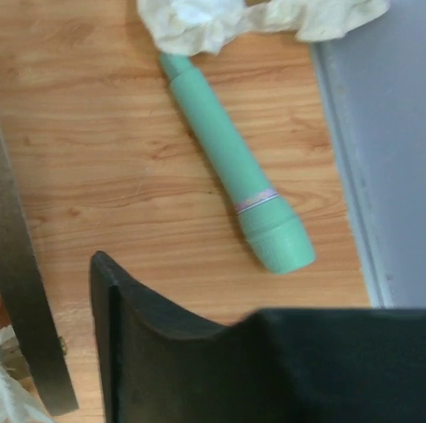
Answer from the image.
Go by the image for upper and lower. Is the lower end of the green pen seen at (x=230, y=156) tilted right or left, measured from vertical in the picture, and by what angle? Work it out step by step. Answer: Ends: lower (x=296, y=269); upper (x=167, y=50)
Result: 30° right.
